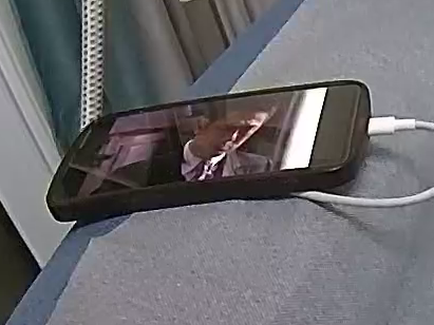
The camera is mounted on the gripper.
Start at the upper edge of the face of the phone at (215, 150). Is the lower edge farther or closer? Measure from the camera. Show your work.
Normal (right, down, forward): (-0.27, -0.79, -0.55)
Result: Closer.

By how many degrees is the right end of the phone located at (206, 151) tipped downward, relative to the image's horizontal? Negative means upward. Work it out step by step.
Ends: right (371, 127); left (44, 183)
Result: -10

